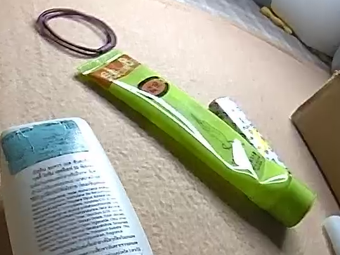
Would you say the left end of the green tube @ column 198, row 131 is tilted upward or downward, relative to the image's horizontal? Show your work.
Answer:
Ends: left column 89, row 52; right column 300, row 220
Result: up
